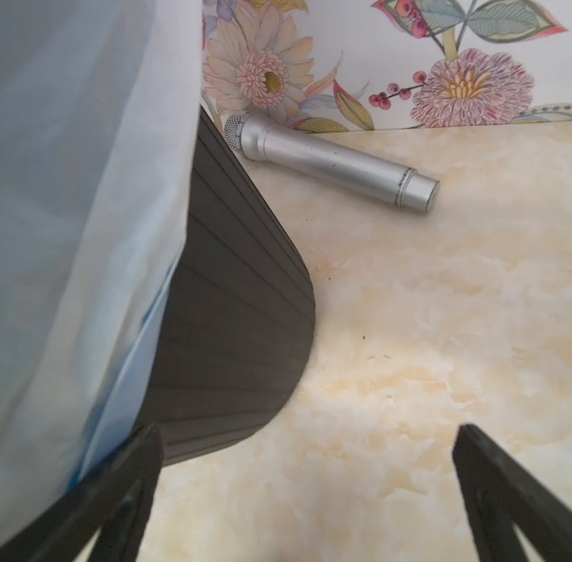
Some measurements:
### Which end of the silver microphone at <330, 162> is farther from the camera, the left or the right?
The left end

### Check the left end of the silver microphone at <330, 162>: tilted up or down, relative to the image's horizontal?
Up

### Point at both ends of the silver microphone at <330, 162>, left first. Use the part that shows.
<224, 125> and <435, 199>

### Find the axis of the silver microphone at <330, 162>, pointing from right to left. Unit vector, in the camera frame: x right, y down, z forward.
[-0.76, -0.43, 0.50]

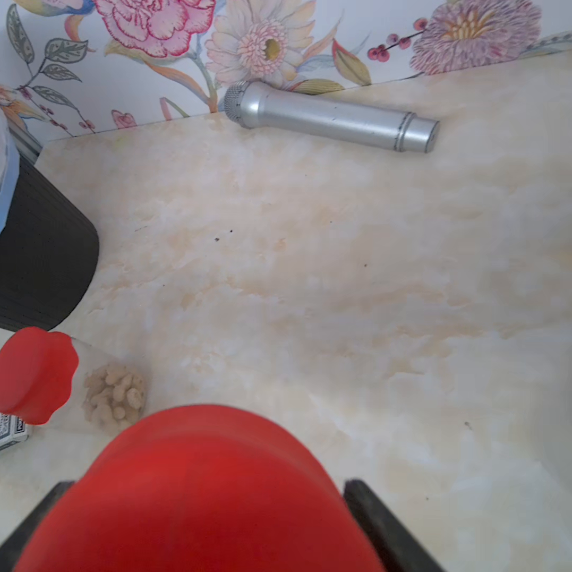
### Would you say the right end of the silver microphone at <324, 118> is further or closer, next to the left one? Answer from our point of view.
Closer

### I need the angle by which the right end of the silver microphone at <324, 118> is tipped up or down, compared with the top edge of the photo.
10 degrees down

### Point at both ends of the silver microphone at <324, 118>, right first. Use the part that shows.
<436, 138> and <224, 99>

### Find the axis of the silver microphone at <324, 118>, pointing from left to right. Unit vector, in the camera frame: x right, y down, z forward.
[0.82, 0.40, -0.41]

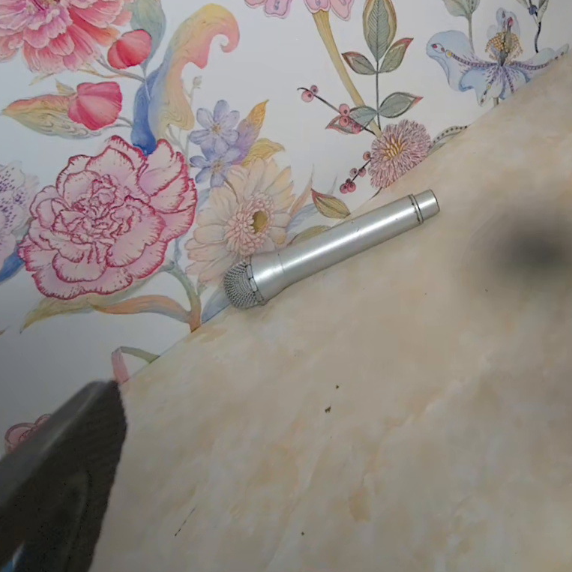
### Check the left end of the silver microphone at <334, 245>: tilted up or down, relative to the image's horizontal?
Down

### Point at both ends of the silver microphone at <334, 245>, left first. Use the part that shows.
<226, 295> and <435, 198>

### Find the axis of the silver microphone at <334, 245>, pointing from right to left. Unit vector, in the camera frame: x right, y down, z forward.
[-0.91, 0.37, 0.19]

